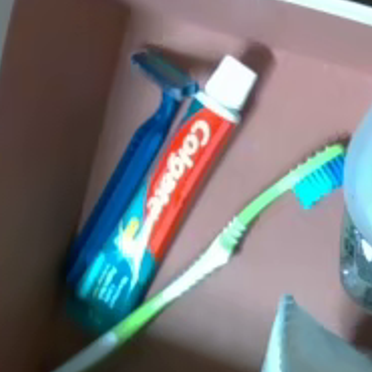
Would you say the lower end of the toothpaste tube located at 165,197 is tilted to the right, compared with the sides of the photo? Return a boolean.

false

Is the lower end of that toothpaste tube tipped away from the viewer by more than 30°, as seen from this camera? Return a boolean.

false

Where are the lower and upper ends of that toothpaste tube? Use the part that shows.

88,326 and 244,65

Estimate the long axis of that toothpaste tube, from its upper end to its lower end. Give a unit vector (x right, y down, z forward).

(-0.51, 0.82, 0.24)

